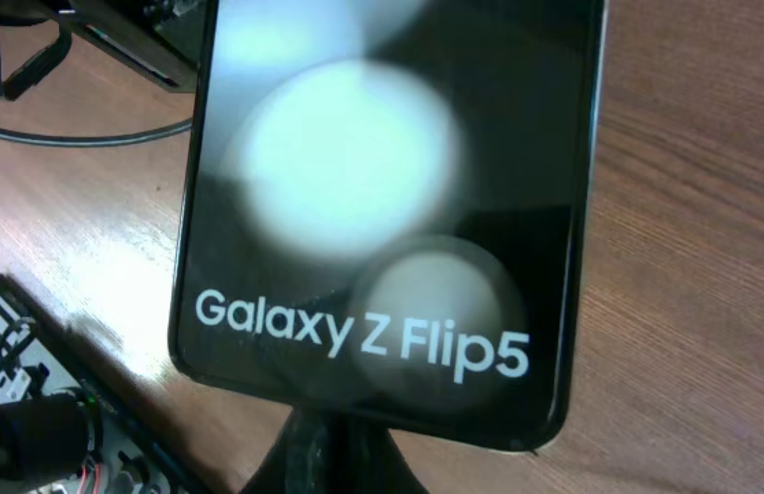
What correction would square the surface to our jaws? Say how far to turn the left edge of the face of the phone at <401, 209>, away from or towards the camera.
turn it 16 degrees towards the camera
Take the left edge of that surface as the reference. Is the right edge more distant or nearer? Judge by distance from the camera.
nearer
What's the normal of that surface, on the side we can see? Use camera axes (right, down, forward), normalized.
x=-0.20, y=-0.07, z=-0.98
